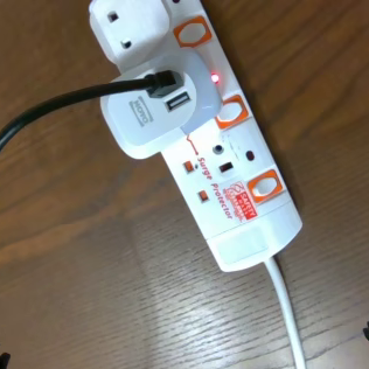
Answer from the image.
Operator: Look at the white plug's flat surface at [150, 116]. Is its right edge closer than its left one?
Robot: yep
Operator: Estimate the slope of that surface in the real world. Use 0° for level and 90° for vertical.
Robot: 6°
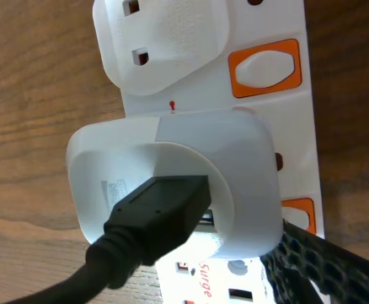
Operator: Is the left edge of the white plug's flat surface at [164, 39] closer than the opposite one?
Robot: nope
